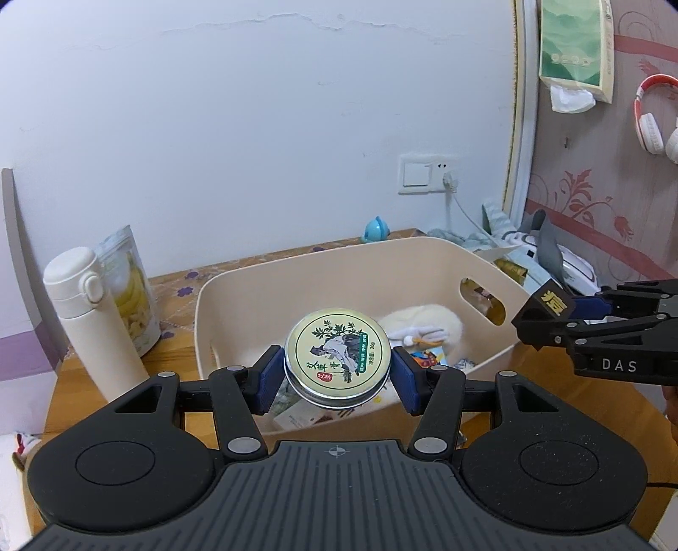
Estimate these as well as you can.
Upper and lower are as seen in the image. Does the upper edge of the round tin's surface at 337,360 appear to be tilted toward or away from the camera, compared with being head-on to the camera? Away.
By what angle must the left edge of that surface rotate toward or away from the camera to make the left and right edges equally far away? Turn it away from the camera by 1°.
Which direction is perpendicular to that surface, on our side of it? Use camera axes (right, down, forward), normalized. (0.02, -0.70, -0.72)
